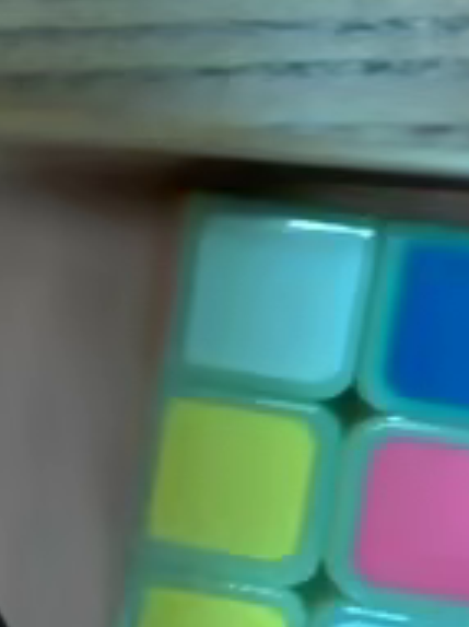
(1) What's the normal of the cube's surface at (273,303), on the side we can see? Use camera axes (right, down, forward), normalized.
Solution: x=0.12, y=0.06, z=-0.99
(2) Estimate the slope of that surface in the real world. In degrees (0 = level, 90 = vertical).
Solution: 2°.
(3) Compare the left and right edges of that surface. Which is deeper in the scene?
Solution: Right.
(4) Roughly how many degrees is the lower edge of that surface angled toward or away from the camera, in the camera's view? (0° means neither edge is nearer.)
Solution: 3° away.
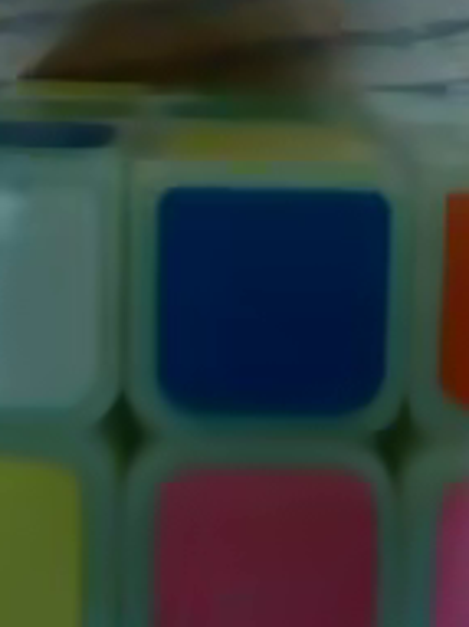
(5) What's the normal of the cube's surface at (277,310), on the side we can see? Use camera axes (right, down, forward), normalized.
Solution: x=0.01, y=0.28, z=-0.96
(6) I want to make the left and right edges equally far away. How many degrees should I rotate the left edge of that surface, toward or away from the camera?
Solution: Turn it 3° away from the camera.
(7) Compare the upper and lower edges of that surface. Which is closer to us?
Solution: Upper.
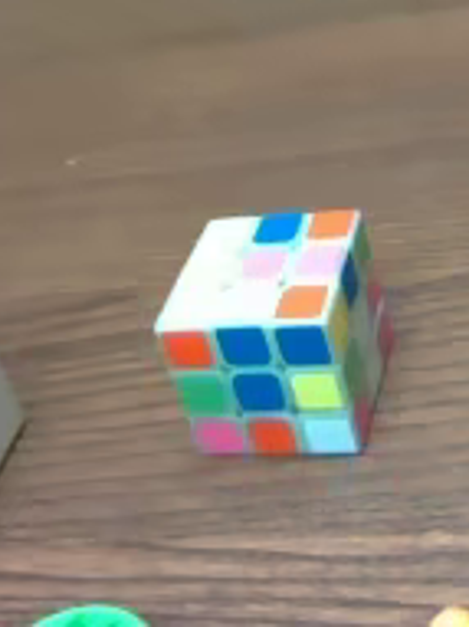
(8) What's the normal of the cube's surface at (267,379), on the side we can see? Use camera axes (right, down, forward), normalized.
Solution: x=-0.28, y=0.65, z=-0.71
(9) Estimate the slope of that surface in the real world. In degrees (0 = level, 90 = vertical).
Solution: 90°.
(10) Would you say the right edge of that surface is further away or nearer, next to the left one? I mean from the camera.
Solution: Nearer.
